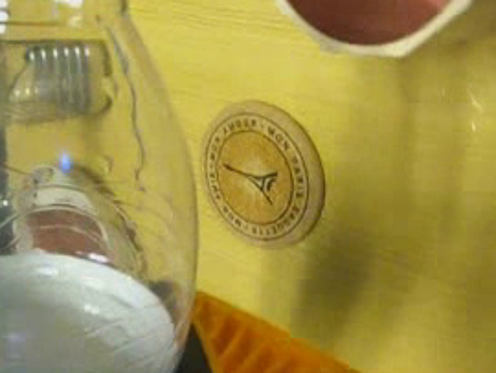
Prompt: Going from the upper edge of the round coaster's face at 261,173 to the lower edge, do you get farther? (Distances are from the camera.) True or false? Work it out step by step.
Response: Normal (right, down, forward): x=-0.73, y=0.24, z=-0.65
Result: true

